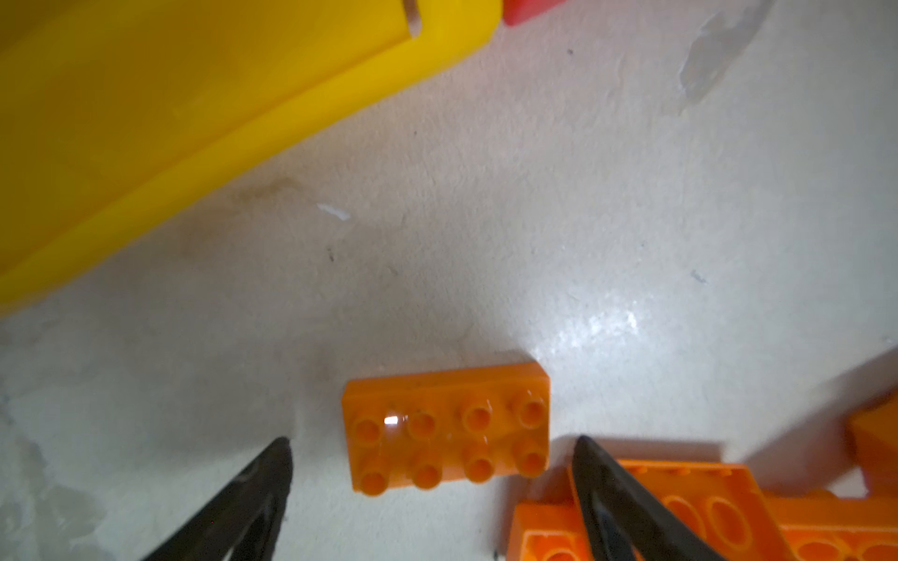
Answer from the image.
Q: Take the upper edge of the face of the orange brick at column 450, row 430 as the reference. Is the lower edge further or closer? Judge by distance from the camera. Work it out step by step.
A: Normal (right, down, forward): x=0.12, y=0.15, z=-0.98
Result: further
